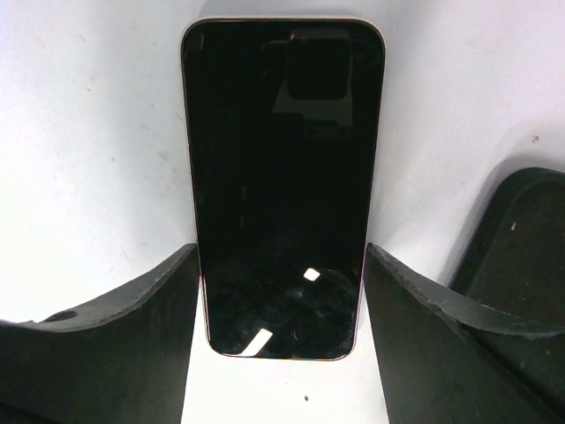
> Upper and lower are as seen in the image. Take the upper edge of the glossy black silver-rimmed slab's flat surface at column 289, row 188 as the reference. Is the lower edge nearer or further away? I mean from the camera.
further away
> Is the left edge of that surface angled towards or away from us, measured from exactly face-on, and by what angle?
away from us by 2 degrees
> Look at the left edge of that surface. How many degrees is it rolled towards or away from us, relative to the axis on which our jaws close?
away from us by 2 degrees
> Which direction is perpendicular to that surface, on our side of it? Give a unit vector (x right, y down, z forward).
[-0.04, 0.36, -0.93]
